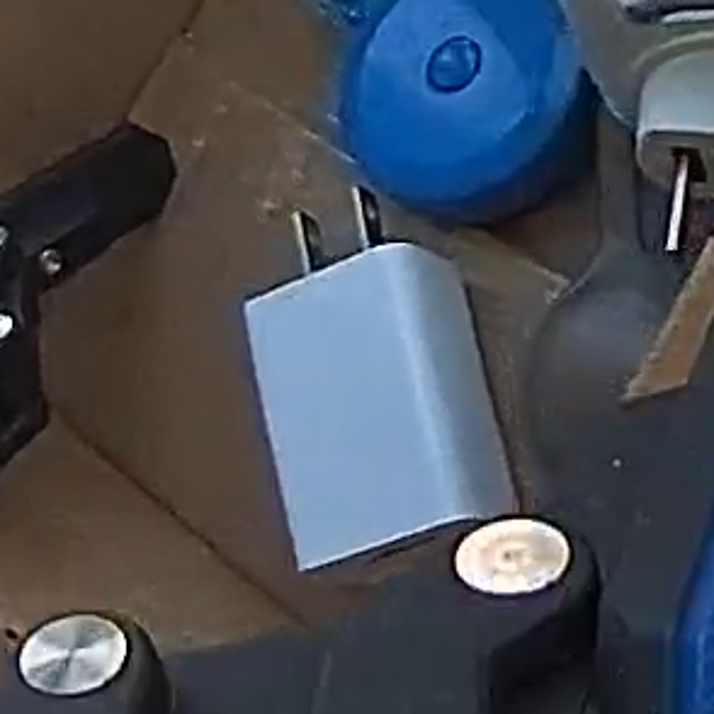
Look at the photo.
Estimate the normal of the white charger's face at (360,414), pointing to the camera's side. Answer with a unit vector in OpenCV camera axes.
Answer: (-0.52, -0.20, -0.83)
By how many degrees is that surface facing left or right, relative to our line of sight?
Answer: Left by 32°
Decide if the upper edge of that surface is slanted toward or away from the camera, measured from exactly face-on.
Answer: Away from the camera
